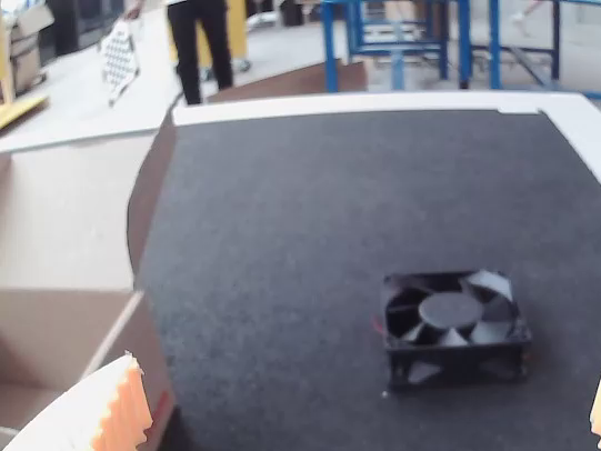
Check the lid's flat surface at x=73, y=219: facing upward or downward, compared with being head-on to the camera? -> up
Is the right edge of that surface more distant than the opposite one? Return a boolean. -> false
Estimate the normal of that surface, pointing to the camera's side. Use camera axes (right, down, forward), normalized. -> x=-0.18, y=-0.57, z=-0.80
